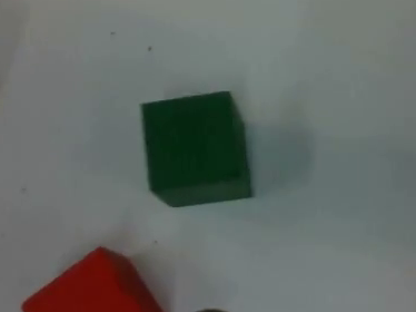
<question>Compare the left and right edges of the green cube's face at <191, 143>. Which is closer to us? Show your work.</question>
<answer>Normal (right, down, forward): (-0.21, -0.25, -0.95)
Result: Right</answer>
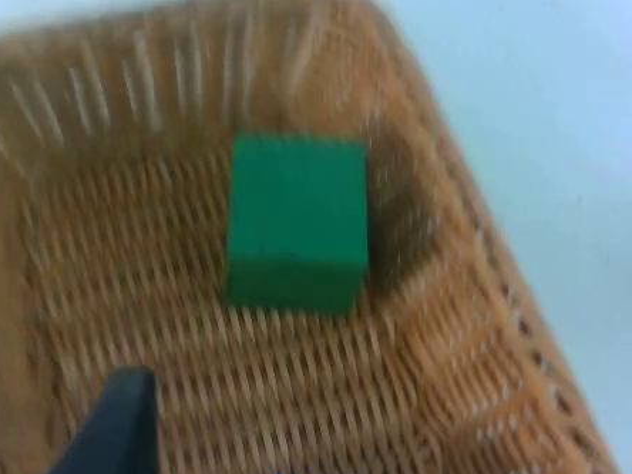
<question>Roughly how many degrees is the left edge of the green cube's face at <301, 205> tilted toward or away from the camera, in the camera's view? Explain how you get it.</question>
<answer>Normal (right, down, forward): (0.11, -0.42, -0.90)
Result: Toward by 6°</answer>
